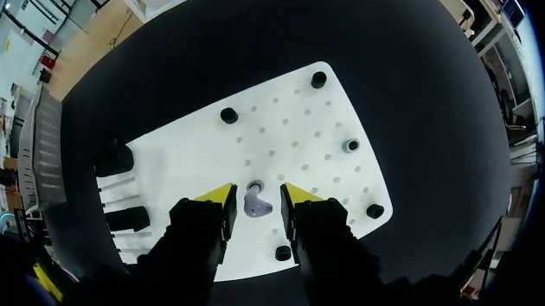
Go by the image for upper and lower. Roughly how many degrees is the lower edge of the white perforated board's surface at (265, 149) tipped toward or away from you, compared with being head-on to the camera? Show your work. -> Normal (right, down, forward): x=-0.05, y=-0.08, z=-1.00
Result: 5 degrees toward
